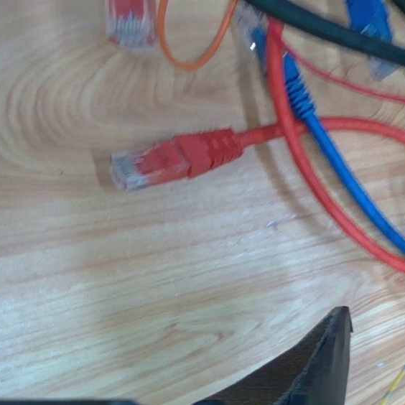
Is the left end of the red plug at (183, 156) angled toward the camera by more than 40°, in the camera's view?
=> no
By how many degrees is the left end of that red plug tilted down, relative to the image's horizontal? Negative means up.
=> 16
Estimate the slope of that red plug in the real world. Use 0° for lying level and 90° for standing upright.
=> 4°
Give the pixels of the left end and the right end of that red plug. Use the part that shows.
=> (111, 178) and (248, 137)
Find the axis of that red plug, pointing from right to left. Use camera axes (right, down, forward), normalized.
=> (-0.89, 0.36, -0.29)
